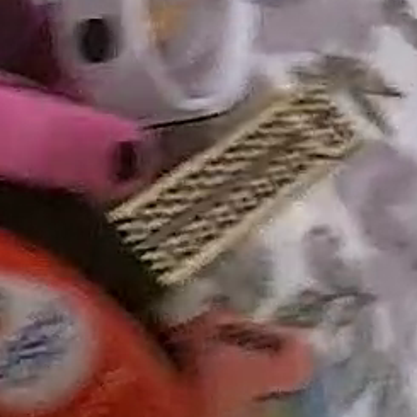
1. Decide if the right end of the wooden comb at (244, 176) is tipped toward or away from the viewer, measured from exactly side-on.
away from the viewer
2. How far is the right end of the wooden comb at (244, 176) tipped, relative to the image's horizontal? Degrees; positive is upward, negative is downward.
38
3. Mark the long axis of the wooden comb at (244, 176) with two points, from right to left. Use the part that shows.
(353, 91) and (133, 261)
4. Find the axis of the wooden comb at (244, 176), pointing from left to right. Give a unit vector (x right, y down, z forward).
x=0.60, y=-0.45, z=0.66
